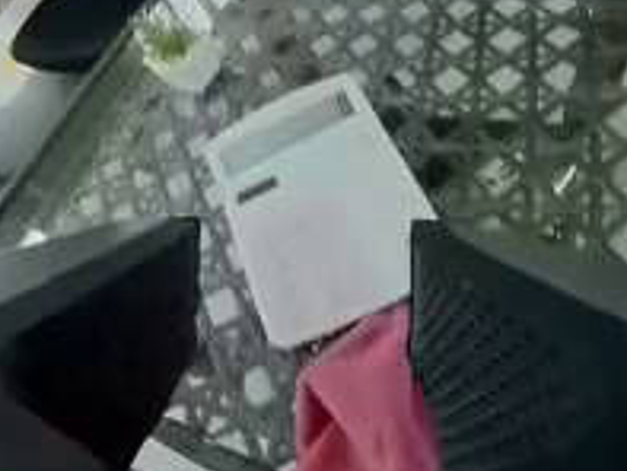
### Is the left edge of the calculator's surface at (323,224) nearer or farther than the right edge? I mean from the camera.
farther

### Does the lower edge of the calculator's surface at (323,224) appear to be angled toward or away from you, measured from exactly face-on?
toward

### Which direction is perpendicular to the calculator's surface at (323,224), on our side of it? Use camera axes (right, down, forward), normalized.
[-0.27, -0.25, -0.93]

